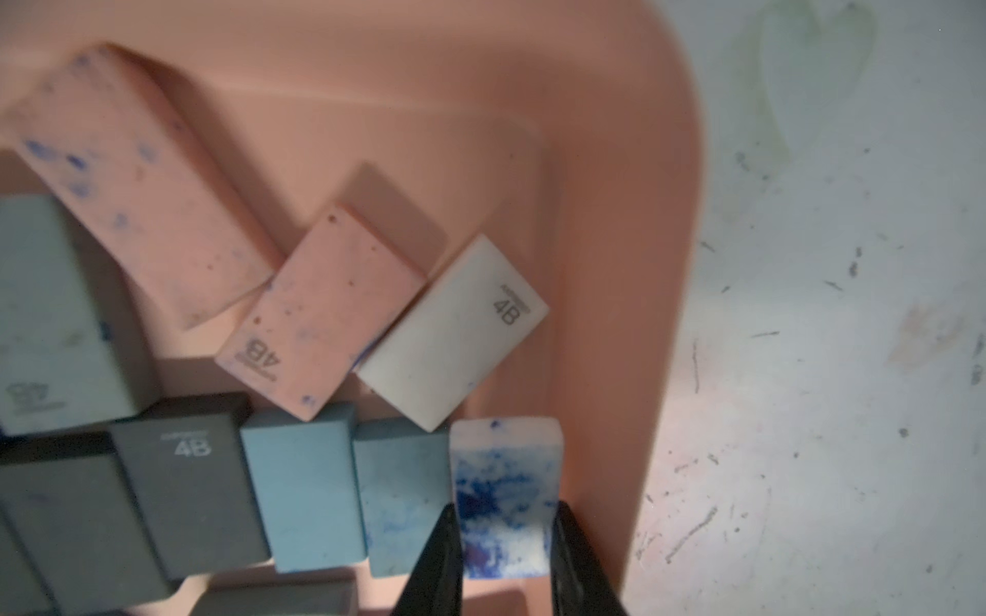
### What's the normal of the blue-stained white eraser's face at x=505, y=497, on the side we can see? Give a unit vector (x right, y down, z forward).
(0.03, 0.17, -0.99)

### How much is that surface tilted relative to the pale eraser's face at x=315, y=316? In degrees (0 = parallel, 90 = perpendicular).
9°

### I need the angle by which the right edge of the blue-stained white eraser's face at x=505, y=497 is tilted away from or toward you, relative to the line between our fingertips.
2° away from me

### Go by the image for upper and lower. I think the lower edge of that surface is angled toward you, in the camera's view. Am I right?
No

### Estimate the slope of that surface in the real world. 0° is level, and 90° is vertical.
9°

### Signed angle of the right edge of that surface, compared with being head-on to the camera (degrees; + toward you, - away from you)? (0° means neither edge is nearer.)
-4

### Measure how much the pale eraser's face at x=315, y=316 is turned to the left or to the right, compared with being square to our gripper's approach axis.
10° to the right

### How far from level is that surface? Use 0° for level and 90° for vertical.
1°

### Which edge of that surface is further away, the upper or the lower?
The lower edge

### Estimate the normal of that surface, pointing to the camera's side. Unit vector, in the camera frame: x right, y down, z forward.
(0.15, 0.26, -0.95)

